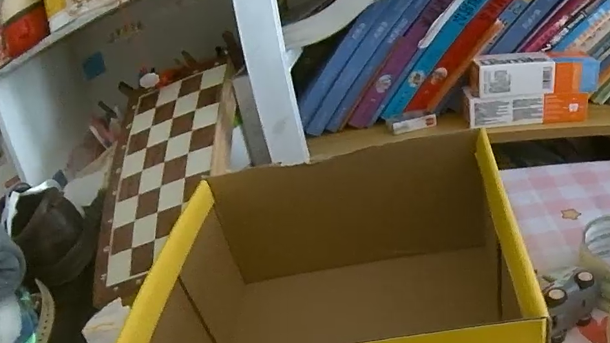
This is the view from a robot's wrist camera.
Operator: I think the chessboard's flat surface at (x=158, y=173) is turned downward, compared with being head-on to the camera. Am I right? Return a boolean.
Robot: False
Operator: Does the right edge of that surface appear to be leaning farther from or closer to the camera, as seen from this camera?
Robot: Closer
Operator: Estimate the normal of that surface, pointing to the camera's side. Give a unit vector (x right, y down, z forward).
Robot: x=-0.28, y=-0.55, z=-0.79
